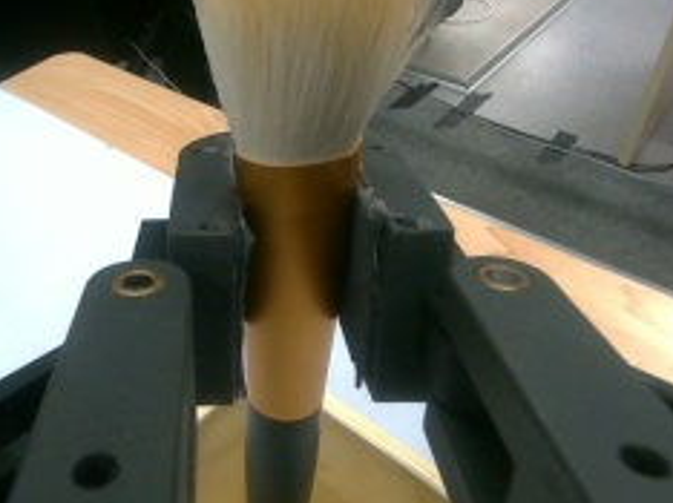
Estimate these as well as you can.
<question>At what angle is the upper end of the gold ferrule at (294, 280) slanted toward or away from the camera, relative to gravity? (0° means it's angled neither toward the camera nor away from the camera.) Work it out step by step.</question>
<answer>Ends: upper (305, 146); lower (283, 420)
Axis, lower to upper (right, down, forward): [0.10, -0.85, -0.51]
Up: [0.03, -0.70, -0.71]
Result: away by 14°</answer>
